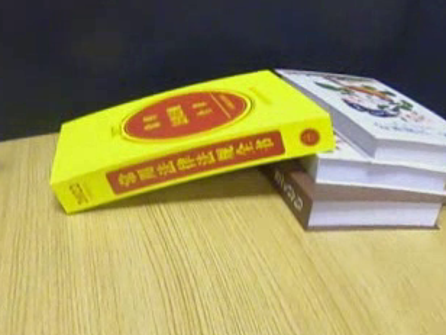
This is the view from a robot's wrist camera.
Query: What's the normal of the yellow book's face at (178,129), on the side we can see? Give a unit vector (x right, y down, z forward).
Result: x=-0.24, y=-0.83, z=-0.50
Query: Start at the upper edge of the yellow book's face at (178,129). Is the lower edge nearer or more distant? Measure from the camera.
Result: nearer
